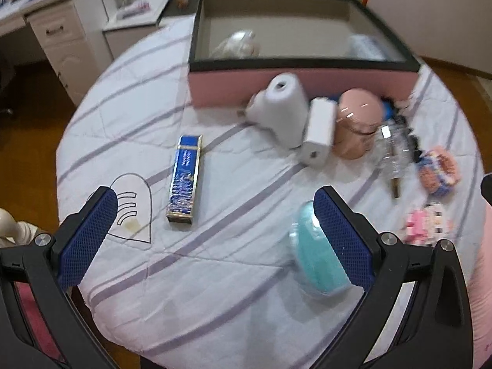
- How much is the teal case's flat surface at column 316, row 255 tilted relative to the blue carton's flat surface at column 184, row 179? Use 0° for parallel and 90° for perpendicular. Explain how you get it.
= Normal (right, down, forward): [-0.06, -0.48, -0.88]
Other normal: [0.09, -0.43, -0.90]
Result: 9 degrees
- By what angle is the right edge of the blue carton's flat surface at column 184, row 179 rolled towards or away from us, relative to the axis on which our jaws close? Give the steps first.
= Normal (right, down, forward): [0.09, -0.43, -0.90]
Line between the fingertips: [0.99, -0.02, 0.15]
Result: towards by 2 degrees
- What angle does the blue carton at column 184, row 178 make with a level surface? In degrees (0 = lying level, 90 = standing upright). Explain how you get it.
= Ends: lower column 178, row 223; upper column 191, row 133
Axis, upper to lower (right, down, forward): [0.00, 0.90, -0.43]
Up: [0.04, -0.43, -0.90]
Result: 0 degrees
